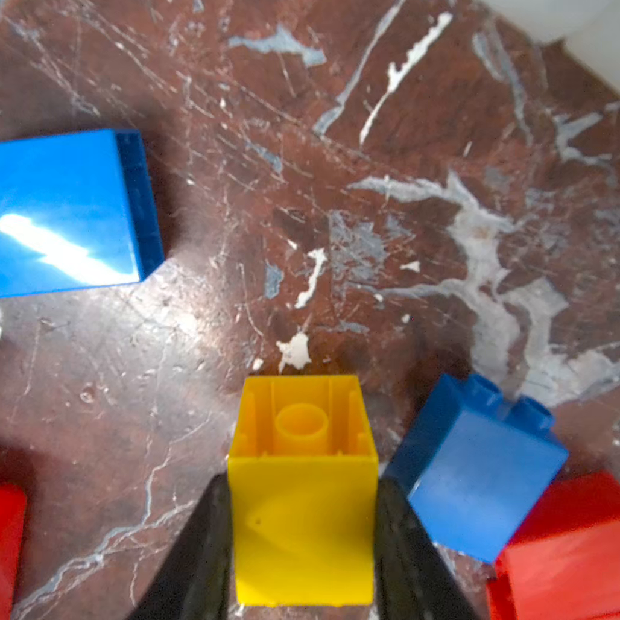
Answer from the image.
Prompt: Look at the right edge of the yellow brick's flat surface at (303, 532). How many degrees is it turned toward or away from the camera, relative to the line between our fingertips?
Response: 1° toward the camera

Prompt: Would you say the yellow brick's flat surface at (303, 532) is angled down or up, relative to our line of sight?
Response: down

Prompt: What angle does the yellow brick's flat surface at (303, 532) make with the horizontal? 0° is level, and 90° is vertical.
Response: 2°

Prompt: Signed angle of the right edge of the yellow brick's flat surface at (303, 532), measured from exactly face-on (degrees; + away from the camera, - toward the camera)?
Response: -1

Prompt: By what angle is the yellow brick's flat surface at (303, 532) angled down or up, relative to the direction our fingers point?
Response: 12° up

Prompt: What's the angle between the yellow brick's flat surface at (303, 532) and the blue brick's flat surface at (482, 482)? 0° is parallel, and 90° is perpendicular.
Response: 1°

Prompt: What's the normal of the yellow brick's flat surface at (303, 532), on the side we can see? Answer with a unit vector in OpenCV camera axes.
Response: x=0.00, y=0.36, z=-0.93

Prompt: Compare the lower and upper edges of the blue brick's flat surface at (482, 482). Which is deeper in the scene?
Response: the lower edge

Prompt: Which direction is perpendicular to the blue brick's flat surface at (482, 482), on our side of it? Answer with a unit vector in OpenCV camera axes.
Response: x=0.01, y=0.38, z=-0.93

